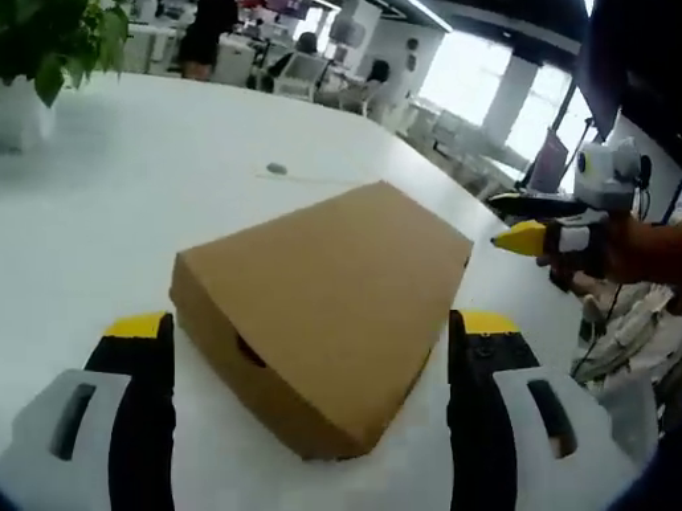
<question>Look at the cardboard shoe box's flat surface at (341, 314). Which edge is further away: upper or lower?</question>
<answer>upper</answer>
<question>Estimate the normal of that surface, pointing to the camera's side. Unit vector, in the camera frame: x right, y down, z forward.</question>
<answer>(0.40, -0.68, -0.61)</answer>
